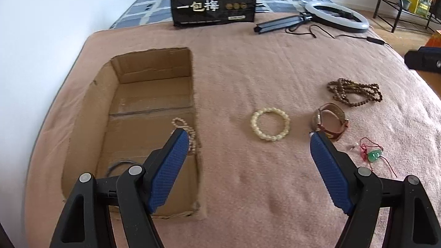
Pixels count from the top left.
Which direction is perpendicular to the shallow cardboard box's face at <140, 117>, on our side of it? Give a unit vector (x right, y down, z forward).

x=-0.05, y=-0.57, z=-0.82

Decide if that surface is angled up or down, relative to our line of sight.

up

